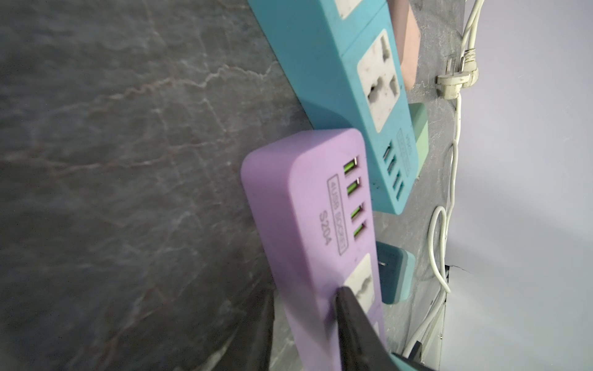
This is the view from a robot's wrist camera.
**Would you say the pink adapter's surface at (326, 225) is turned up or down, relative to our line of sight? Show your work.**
Normal (right, down, forward): x=0.65, y=0.13, z=-0.75
Result: down

